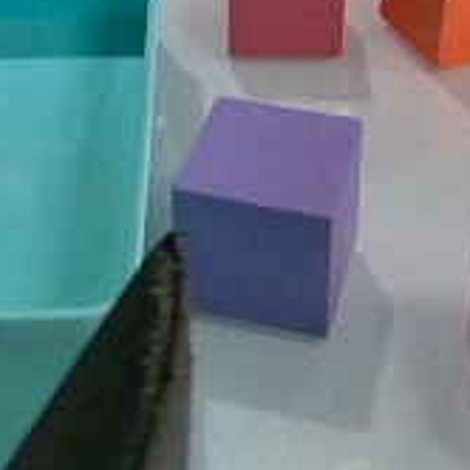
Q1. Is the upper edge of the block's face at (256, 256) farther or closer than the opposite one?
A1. closer

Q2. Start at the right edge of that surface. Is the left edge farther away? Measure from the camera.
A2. yes

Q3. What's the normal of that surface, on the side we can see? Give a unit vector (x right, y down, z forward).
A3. [-0.27, 0.68, -0.68]

